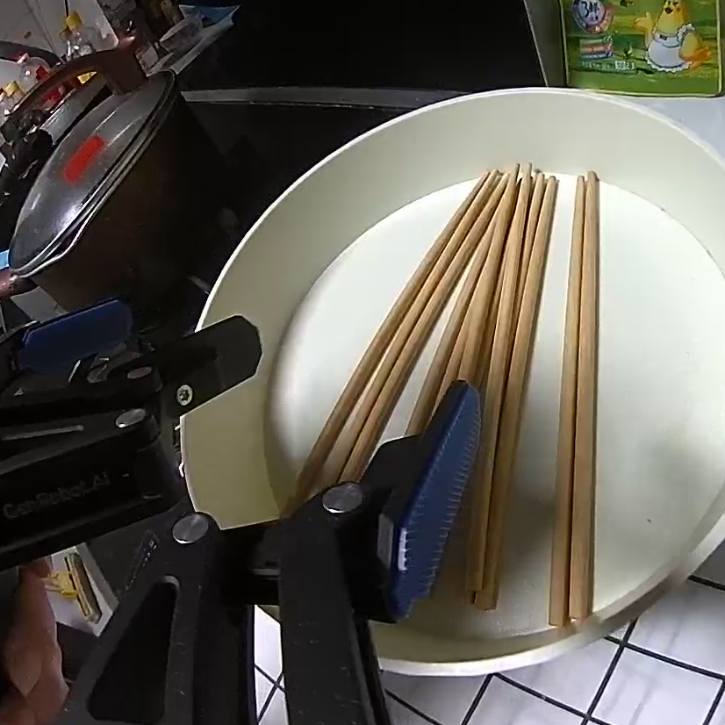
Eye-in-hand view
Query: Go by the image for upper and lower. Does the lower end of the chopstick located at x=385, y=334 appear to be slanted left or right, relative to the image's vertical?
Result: left
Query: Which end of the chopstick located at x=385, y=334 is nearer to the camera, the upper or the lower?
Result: lower
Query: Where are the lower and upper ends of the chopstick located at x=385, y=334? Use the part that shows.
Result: x=291, y=505 and x=493, y=169
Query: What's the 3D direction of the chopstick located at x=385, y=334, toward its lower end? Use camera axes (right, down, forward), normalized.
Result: (-0.52, 0.84, -0.16)
